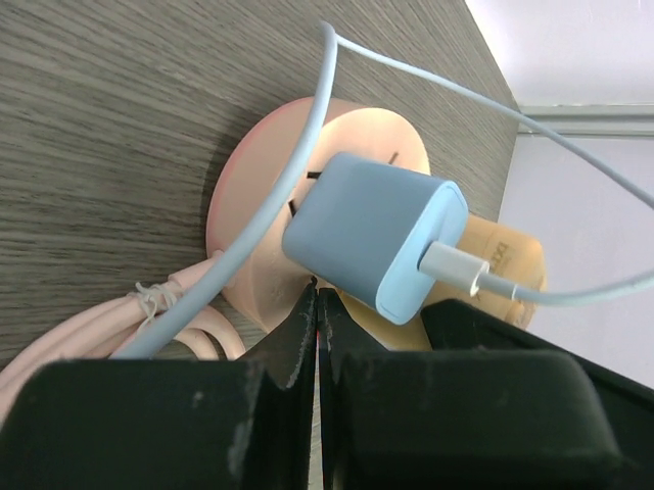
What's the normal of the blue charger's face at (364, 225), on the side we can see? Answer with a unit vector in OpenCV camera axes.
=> (-0.45, -0.42, -0.79)
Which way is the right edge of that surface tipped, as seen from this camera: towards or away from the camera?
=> Towards the camera.
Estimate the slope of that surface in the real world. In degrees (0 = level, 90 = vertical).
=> 88°.
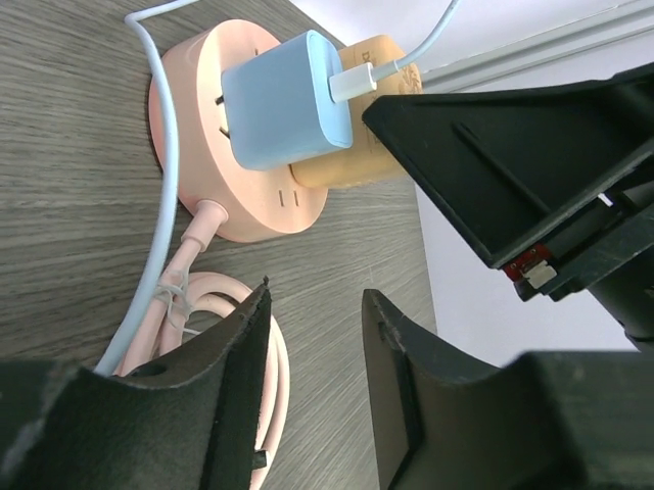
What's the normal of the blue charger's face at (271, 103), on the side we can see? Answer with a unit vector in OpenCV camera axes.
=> (-0.40, 0.11, -0.91)
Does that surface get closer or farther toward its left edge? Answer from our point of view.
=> Farther.
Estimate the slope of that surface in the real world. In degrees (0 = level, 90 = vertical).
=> 86°.
